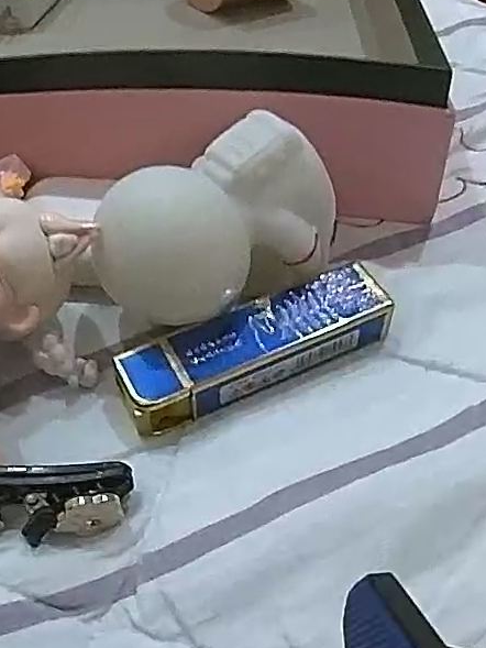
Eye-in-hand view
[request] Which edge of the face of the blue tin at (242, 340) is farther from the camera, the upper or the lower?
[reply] Upper.
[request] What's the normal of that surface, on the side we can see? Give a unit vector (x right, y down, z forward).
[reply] [0.03, -0.60, -0.80]
